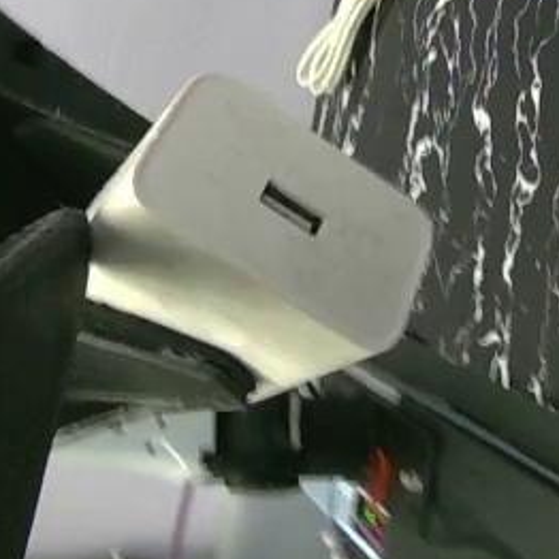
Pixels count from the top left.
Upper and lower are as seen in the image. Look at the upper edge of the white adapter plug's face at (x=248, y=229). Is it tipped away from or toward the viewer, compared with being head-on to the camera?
Away from the viewer
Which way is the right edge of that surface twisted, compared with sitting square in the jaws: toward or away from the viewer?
Away from the viewer
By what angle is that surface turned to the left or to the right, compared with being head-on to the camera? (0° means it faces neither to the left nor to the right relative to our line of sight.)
22 degrees to the right
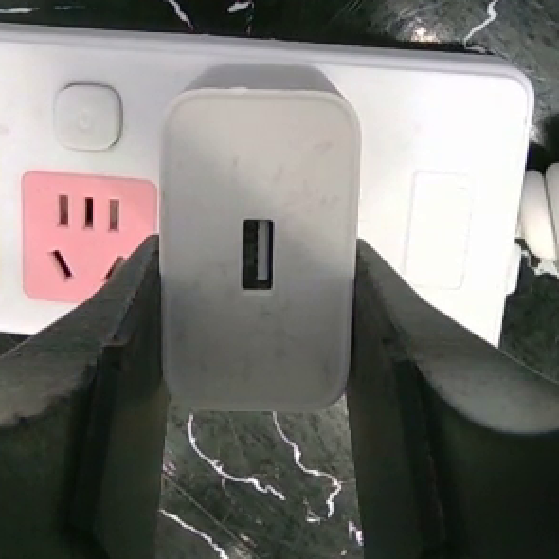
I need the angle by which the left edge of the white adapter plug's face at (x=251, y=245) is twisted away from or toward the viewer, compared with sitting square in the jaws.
3 degrees toward the viewer
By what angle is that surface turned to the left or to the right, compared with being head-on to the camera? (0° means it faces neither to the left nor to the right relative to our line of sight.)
2 degrees to the right
